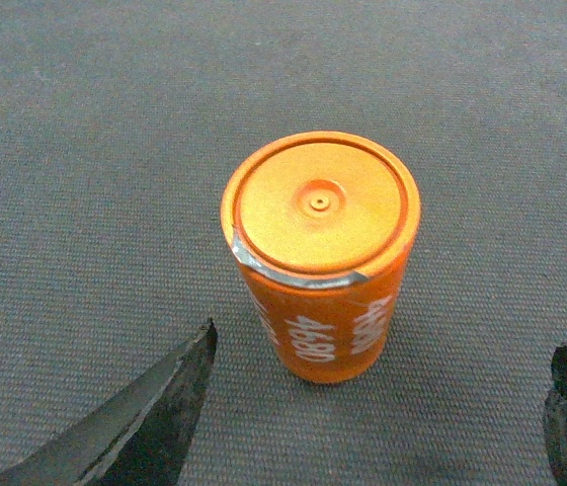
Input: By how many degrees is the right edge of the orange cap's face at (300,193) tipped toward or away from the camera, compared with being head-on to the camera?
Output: 2 degrees toward
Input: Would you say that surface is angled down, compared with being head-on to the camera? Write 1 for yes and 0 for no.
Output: 0
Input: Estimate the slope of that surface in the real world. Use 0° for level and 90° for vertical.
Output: 3 degrees
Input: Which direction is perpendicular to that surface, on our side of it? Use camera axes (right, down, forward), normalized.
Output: x=-0.06, y=-0.55, z=-0.83
